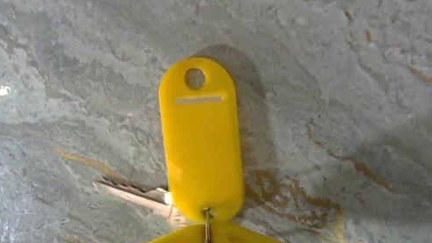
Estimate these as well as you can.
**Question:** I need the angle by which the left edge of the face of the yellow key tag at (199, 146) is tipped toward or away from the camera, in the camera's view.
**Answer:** Away by 10°.

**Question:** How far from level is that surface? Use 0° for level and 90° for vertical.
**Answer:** 7°.

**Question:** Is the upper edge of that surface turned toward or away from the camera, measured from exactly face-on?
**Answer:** Toward.

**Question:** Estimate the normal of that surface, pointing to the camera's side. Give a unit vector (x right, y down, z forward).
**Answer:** x=-0.13, y=0.16, z=-0.98

